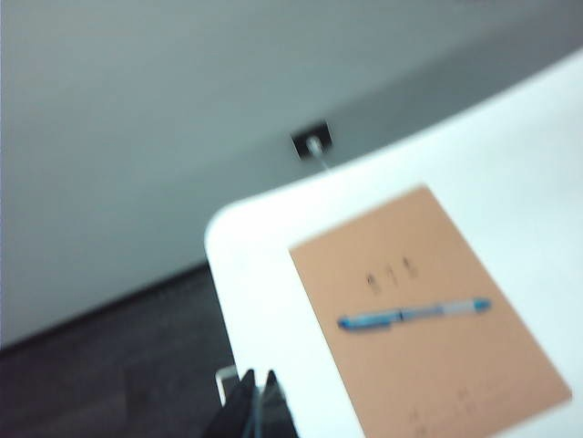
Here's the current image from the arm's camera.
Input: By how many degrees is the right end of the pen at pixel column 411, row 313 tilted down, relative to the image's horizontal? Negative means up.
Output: -9
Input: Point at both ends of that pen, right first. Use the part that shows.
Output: column 490, row 302 and column 338, row 325
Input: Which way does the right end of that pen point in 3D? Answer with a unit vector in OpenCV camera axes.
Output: [0.97, -0.19, -0.17]
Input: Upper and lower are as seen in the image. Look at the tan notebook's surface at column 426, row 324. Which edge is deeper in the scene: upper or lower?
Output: upper
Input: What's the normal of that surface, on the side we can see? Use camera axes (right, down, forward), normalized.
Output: [-0.26, -0.49, -0.83]
